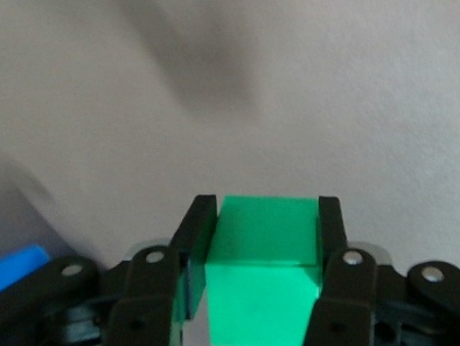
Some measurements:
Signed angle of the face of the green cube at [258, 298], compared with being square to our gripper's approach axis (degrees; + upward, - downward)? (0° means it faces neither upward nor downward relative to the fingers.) -13
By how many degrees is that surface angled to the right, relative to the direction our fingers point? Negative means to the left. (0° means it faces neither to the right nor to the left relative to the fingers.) -3
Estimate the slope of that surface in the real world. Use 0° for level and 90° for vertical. 3°
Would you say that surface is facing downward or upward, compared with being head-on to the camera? Downward
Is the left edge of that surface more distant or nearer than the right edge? More distant
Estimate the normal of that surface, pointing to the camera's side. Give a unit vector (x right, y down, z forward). (-0.17, 0.51, -0.84)
